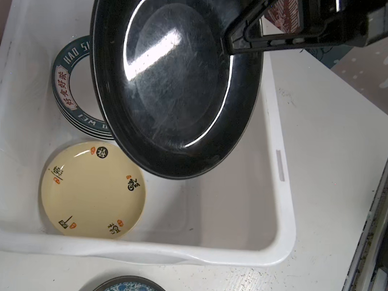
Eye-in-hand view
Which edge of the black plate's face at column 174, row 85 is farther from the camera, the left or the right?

The right edge

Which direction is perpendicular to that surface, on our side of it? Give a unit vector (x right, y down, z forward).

x=0.65, y=-0.01, z=-0.76

